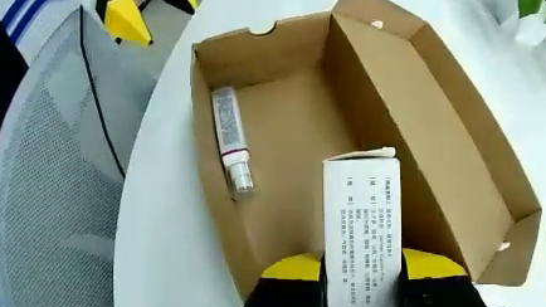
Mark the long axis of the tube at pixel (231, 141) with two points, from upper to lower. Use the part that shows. (221, 88) and (245, 194)
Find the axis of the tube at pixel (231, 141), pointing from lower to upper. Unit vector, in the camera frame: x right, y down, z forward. x=-0.28, y=-0.90, z=0.34
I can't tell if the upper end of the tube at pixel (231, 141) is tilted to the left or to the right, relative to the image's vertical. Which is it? to the left
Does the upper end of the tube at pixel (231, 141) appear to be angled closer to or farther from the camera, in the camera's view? farther from the camera
